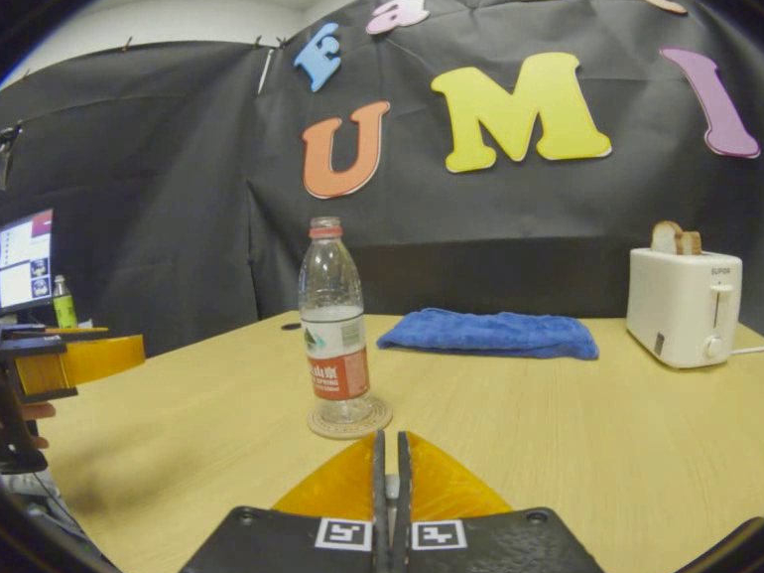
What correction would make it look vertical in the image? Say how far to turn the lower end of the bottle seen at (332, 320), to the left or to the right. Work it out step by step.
Ends: lower (347, 423); upper (322, 217)
Result: turn it left by 7 degrees
